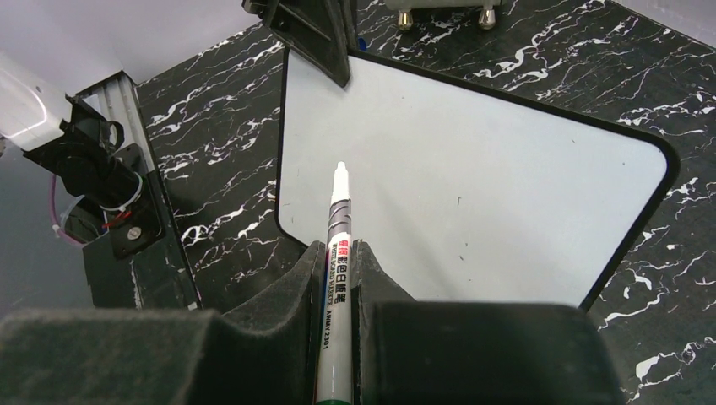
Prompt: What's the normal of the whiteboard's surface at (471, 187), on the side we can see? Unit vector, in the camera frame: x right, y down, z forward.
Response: [-0.59, 0.37, -0.72]

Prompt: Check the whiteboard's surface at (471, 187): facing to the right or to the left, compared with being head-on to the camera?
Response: Left.

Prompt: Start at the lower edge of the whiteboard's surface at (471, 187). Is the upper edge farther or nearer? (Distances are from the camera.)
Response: Nearer.

